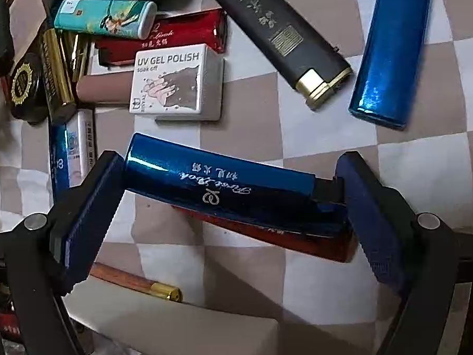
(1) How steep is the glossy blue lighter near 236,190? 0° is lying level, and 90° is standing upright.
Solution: 16 degrees
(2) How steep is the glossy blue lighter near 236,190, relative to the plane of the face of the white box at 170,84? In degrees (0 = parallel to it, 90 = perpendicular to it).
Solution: 16 degrees
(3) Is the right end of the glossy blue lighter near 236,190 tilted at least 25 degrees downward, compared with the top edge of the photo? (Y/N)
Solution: N
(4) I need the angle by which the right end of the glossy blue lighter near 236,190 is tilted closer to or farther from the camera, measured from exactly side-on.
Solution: 5 degrees closer
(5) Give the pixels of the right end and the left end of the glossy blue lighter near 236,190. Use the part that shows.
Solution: 349,212 and 125,158
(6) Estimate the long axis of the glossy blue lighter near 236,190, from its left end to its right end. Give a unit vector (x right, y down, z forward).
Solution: [0.97, 0.24, -0.08]
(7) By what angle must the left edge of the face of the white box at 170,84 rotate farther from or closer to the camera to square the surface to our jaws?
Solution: Turn it 23 degrees closer to the camera
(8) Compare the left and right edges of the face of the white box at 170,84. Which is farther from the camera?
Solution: Left
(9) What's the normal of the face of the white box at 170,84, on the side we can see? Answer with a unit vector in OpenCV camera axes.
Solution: [-0.37, 0.06, -0.93]
